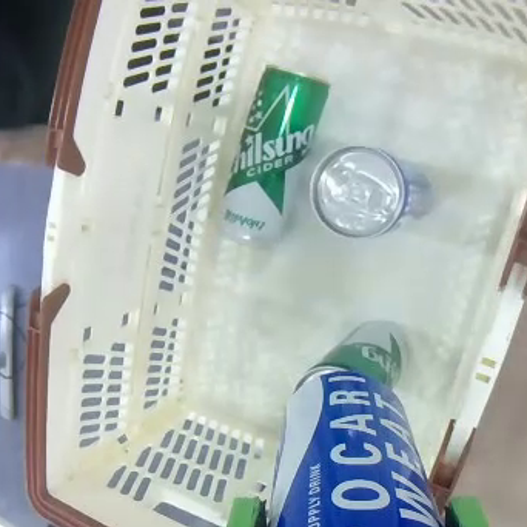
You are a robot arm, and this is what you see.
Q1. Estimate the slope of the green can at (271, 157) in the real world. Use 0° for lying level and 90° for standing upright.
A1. 1°

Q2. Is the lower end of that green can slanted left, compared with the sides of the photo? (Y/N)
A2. Y

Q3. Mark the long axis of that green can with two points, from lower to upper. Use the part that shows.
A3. (243, 240) and (300, 74)

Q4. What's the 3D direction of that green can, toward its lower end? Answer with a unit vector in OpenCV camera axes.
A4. [-0.30, 0.92, 0.24]

